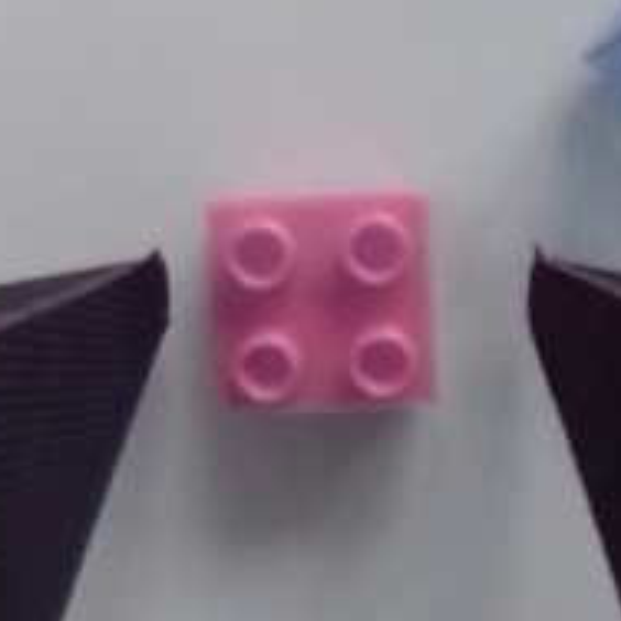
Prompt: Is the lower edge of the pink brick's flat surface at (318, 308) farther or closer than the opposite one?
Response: farther

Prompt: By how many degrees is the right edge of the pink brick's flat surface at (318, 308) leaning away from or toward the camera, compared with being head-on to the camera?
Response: 2° toward

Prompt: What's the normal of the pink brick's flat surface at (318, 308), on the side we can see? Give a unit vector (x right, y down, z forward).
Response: [-0.05, 0.16, -0.99]

